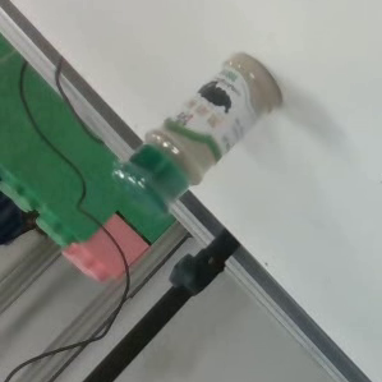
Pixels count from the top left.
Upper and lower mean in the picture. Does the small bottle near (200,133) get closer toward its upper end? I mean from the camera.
No.
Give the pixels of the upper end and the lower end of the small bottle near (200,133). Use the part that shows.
(265,68) and (135,199)
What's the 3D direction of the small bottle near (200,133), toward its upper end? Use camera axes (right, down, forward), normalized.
(0.65, -0.70, 0.30)
